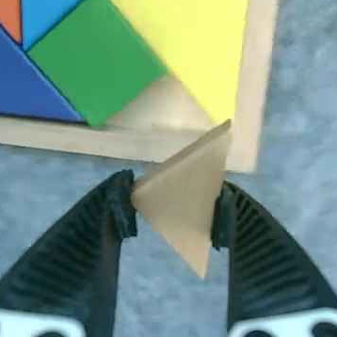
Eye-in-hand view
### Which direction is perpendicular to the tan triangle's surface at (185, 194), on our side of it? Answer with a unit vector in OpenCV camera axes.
[-0.15, 0.41, -0.90]

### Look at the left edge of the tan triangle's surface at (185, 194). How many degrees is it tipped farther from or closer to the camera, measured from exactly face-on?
8 deg farther

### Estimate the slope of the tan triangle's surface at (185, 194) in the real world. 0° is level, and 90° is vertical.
2 deg

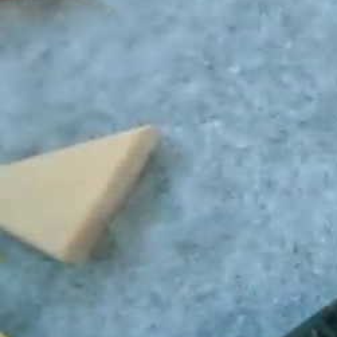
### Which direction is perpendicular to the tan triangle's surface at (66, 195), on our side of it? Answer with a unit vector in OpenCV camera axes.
[-0.38, -0.17, -0.91]

